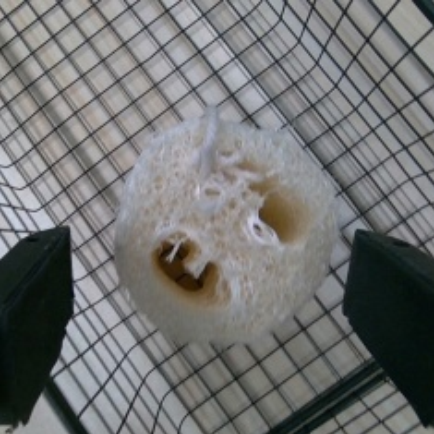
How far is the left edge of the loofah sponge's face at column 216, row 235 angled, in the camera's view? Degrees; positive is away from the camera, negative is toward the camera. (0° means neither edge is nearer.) -8
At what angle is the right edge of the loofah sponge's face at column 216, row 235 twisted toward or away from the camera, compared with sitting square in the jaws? 1 deg away
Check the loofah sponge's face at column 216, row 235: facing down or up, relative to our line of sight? down
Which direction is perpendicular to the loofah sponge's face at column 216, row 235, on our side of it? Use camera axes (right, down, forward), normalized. x=0.13, y=0.13, z=-0.98
